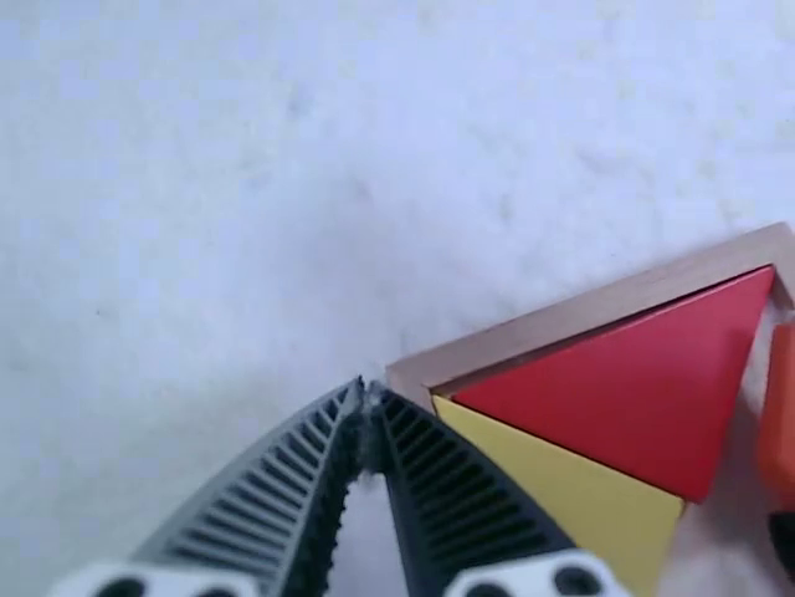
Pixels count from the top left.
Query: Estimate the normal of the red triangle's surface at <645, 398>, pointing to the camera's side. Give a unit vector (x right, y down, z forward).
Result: [-0.02, -0.21, -0.98]
